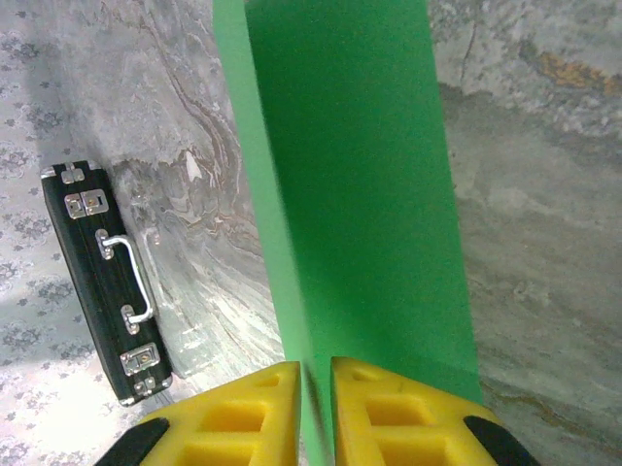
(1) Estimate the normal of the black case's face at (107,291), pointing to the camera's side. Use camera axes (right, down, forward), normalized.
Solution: [0.41, -0.03, -0.91]
